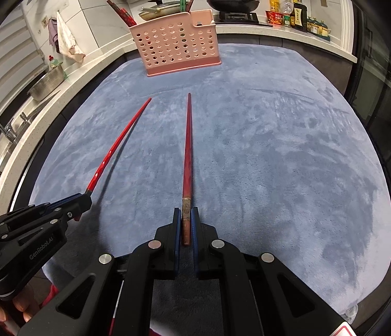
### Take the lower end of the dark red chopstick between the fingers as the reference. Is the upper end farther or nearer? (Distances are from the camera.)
Farther

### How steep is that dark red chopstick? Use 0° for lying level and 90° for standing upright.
9 degrees

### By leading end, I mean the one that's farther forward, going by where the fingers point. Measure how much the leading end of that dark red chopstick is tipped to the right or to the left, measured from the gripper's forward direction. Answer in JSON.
{"direction": "right", "degrees": 2}

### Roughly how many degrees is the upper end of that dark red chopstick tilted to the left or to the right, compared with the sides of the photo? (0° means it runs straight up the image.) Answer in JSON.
{"direction": "right", "degrees": 2}

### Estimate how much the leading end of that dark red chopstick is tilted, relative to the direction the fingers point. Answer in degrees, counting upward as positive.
35

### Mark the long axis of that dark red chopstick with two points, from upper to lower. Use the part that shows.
column 190, row 93 and column 185, row 245

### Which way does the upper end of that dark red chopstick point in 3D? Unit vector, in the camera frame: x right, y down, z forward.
[-0.01, -0.74, 0.67]

